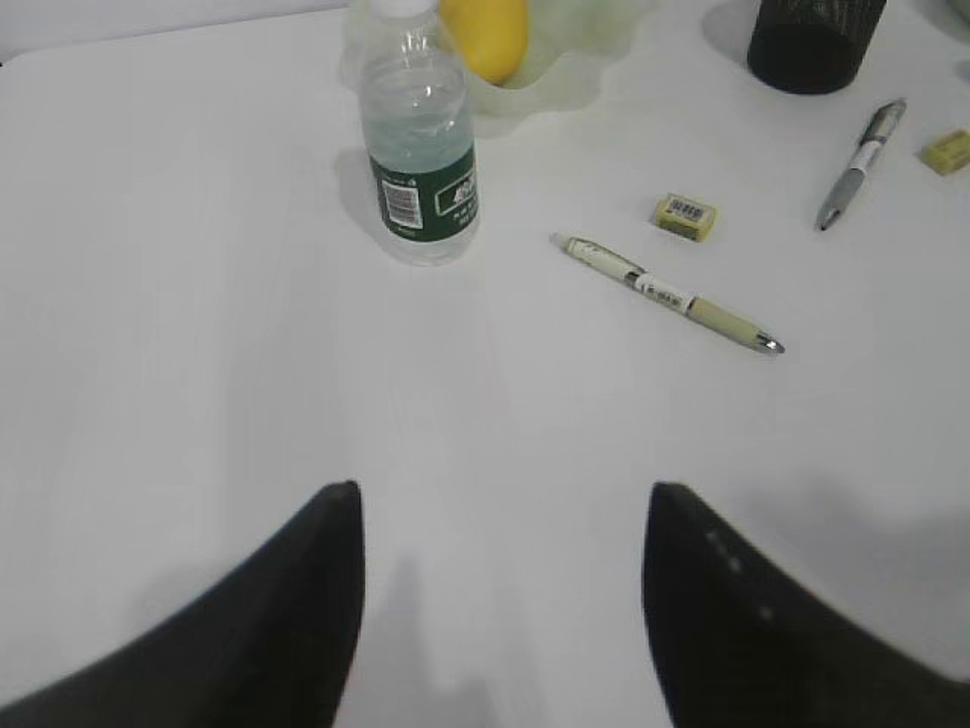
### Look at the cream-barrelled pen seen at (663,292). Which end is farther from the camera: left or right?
the left end

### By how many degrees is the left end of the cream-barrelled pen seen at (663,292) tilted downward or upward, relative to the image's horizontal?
upward by 27 degrees

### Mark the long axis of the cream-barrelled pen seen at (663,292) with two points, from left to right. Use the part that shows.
(552,234) and (782,353)

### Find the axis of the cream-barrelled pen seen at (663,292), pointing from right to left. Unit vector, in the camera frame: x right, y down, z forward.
[-0.78, -0.49, 0.38]

